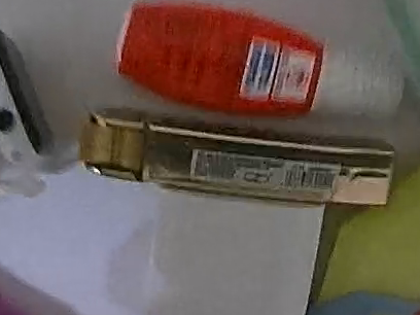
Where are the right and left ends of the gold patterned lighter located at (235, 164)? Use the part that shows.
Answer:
(392, 180) and (79, 137)
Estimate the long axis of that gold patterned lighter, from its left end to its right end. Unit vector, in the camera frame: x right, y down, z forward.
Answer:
[0.99, 0.16, -0.05]
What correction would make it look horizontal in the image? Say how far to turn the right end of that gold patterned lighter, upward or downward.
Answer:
turn it up by 8°
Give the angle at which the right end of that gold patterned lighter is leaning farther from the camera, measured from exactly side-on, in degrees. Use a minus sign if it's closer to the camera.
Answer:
-1
